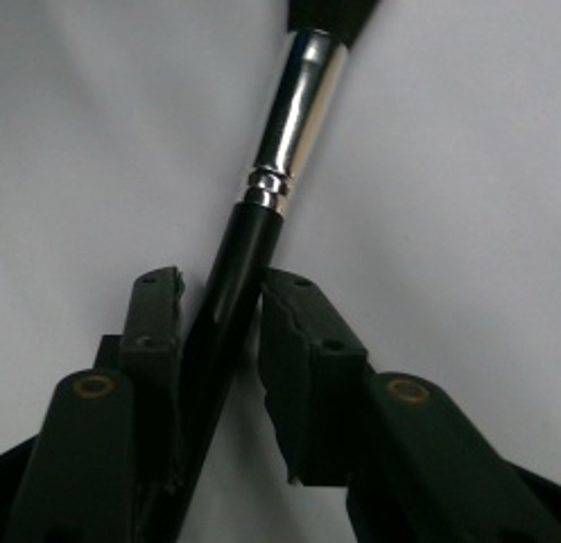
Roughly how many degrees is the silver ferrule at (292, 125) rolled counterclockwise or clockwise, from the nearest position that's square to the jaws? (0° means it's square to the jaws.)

clockwise by 23 degrees

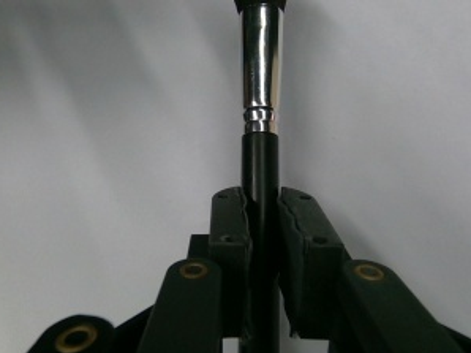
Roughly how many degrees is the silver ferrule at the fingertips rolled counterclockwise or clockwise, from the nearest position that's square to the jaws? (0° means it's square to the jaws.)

clockwise by 3 degrees

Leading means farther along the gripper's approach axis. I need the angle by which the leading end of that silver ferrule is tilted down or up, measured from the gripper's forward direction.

up by 67 degrees

